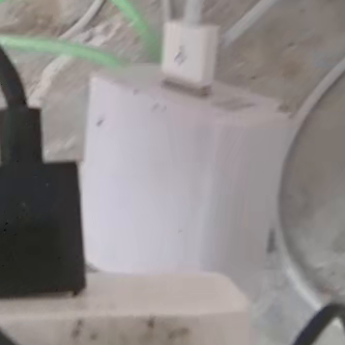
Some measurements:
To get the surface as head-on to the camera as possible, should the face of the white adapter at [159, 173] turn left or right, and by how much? Turn it right by 38°
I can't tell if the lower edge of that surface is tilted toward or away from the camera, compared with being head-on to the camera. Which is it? Away from the camera
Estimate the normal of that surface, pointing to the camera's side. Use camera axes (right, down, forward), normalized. x=-0.59, y=0.20, z=-0.78
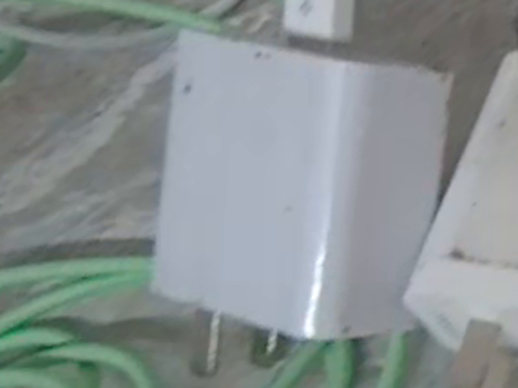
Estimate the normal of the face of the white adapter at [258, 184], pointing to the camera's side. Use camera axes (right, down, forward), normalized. x=-0.74, y=0.03, z=-0.67
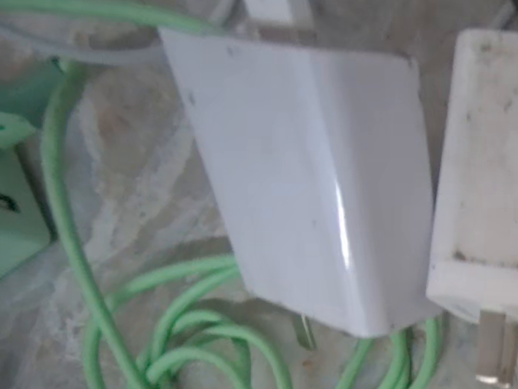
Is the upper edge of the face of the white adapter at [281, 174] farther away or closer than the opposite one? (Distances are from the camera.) Closer
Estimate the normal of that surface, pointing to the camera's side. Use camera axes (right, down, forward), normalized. x=-0.78, y=0.26, z=-0.57
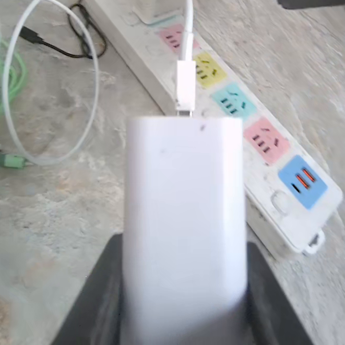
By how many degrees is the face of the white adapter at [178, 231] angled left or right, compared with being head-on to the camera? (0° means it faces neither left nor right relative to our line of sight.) Right by 1°
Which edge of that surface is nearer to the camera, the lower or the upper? The upper edge
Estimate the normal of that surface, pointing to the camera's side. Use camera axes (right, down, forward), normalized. x=-0.01, y=0.10, z=-0.99
